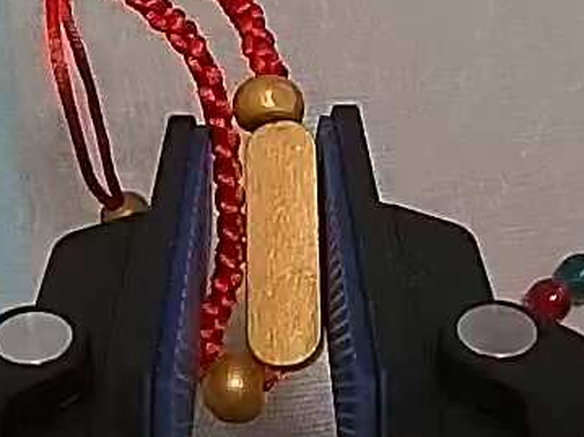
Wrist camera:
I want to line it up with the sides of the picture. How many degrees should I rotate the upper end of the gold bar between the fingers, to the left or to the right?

turn it 2 degrees right

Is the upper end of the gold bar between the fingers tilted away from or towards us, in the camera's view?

away

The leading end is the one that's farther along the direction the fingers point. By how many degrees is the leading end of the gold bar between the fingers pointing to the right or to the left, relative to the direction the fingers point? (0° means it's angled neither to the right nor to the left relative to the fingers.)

1 degree left

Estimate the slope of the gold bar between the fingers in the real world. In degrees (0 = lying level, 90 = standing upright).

6 degrees

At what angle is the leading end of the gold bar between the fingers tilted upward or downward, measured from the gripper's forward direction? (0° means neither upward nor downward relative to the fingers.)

30 degrees up

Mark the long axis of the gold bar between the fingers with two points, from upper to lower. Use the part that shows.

(278, 122) and (287, 371)

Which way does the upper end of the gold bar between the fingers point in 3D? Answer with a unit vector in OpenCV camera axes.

x=-0.04, y=-0.89, z=0.46

